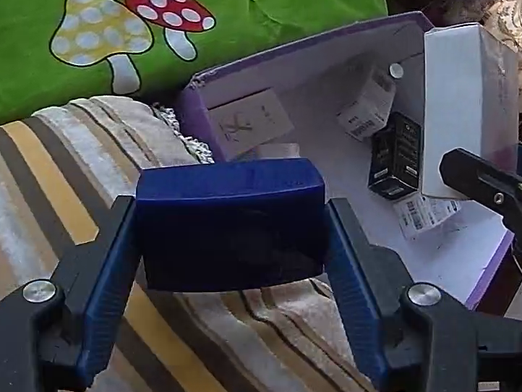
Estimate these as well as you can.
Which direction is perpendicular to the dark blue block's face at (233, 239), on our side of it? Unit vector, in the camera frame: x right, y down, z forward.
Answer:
[0.10, 0.46, -0.88]
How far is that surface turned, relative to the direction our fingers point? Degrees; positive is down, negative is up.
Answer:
-1
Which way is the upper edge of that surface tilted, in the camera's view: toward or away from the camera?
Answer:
toward the camera
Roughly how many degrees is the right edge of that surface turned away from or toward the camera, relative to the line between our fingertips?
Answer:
away from the camera by 1°
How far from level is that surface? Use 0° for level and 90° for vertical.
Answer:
50°
